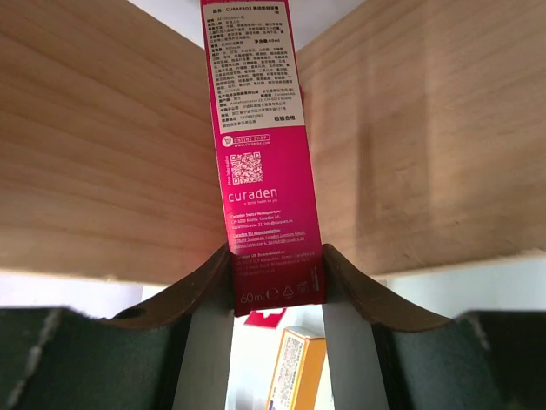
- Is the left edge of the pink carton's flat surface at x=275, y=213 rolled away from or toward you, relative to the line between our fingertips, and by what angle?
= Toward by 7°
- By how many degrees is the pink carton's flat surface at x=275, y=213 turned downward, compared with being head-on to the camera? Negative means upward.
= -2
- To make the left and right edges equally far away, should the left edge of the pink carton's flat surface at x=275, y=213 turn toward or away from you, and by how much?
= Turn it away from me by 6°
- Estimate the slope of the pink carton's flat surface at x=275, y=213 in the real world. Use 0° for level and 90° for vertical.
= 54°
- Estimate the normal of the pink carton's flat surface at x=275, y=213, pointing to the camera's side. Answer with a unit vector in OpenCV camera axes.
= [0.09, -0.07, -0.99]
